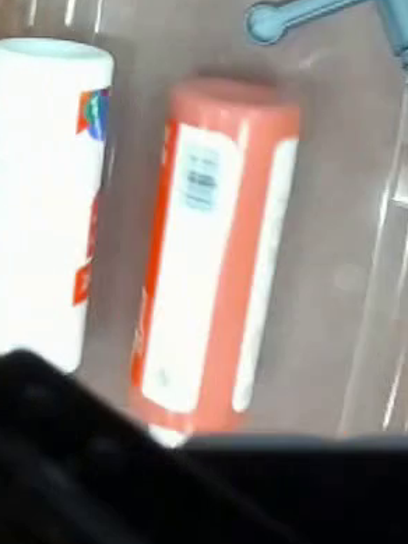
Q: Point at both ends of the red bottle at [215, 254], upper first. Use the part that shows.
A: [247, 82] and [181, 432]
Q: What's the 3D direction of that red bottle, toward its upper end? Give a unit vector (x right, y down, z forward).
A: (0.18, -0.92, -0.34)
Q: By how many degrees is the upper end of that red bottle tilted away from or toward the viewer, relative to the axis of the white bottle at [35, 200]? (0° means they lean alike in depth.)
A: Toward by 1°
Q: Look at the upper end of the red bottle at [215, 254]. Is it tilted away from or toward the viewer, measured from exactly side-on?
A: Toward
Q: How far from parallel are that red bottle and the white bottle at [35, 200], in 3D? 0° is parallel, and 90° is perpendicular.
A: 3°
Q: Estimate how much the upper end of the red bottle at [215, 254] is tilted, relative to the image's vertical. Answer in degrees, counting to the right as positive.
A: 11
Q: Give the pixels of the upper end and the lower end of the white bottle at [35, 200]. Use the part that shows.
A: [50, 38] and [19, 367]
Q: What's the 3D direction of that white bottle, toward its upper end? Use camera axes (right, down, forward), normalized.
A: (0.13, -0.94, -0.32)
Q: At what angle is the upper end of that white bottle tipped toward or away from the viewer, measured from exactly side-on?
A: Toward by 16°
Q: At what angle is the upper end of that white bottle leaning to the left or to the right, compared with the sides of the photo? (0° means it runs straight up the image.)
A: Right by 5°
